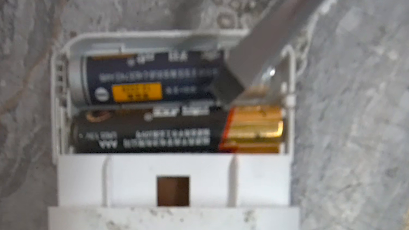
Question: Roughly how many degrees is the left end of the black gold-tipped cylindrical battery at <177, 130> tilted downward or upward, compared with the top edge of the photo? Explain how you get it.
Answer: Ends: left <70, 133>; right <284, 128>
Result: 1 degree down

